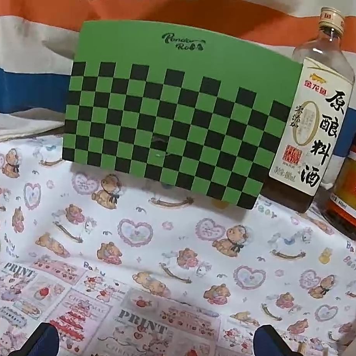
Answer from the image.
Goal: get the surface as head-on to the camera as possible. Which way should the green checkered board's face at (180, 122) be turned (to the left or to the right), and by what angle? turn it 7° to the right
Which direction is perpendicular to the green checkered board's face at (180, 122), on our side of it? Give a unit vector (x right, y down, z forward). [-0.14, 0.30, -0.94]
